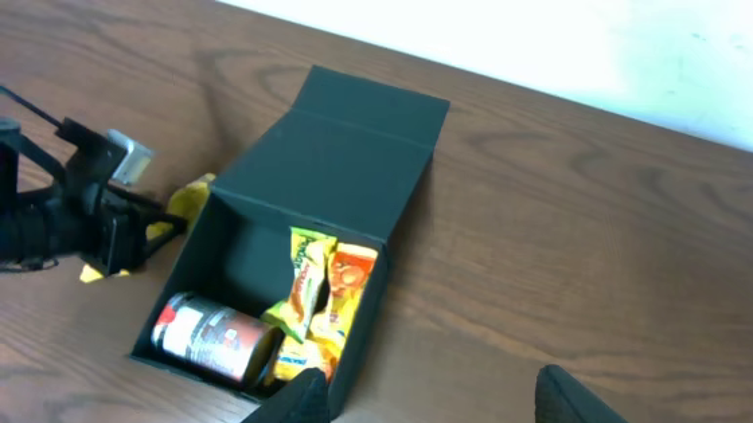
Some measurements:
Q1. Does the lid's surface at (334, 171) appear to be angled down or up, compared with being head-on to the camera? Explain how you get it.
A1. Normal (right, down, forward): (0.07, -0.73, -0.68)
Result: Up.

